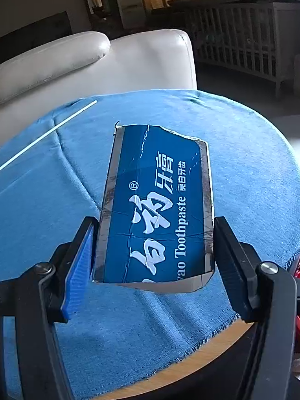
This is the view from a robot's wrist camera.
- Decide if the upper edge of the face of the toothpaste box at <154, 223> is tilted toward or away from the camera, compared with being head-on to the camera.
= away from the camera
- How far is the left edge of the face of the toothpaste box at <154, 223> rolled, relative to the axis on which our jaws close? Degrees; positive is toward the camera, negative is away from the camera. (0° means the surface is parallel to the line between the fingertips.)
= 4
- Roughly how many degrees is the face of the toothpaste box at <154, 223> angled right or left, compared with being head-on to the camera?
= right by 6 degrees
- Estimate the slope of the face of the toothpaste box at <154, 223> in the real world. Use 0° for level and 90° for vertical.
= 27 degrees
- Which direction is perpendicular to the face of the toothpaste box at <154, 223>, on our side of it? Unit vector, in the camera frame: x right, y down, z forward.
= [0.08, -0.39, -0.92]
